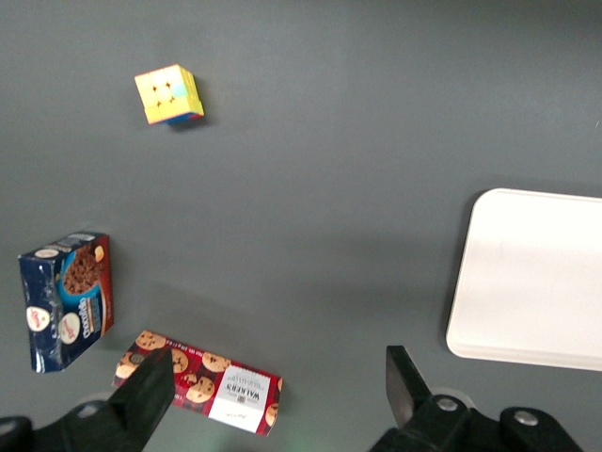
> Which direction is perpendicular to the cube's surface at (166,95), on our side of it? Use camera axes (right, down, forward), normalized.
[0.03, 0.23, -0.97]
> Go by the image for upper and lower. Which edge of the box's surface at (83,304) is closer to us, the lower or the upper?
the upper edge
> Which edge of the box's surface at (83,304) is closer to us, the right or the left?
the left edge
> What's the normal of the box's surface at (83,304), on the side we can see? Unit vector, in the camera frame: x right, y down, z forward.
[0.98, 0.12, -0.14]
